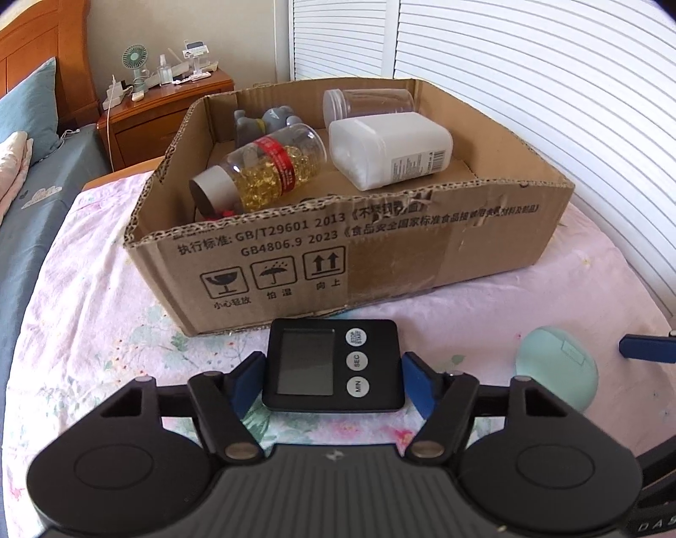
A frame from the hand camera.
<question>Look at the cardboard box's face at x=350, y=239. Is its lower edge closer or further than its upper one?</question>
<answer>further</answer>
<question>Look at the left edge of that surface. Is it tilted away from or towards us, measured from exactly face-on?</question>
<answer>towards us</answer>
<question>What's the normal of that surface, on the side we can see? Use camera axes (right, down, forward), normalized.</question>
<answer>(0.25, 0.71, -0.66)</answer>
